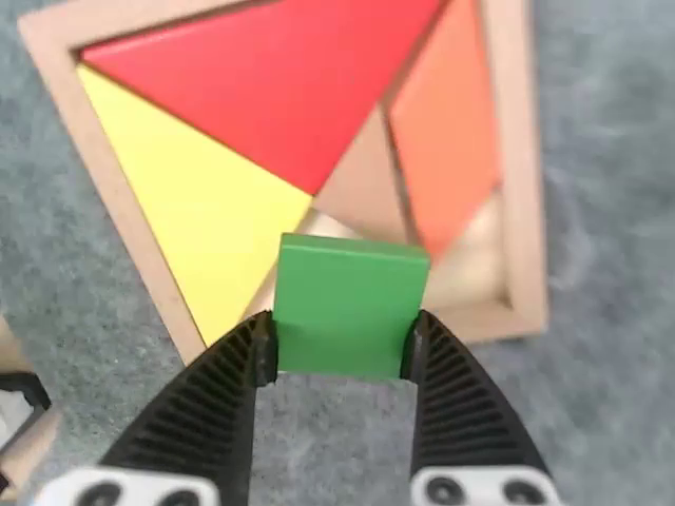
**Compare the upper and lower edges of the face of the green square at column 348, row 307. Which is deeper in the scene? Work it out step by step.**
Normal (right, down, forward): x=-0.01, y=0.48, z=-0.88
Result: lower

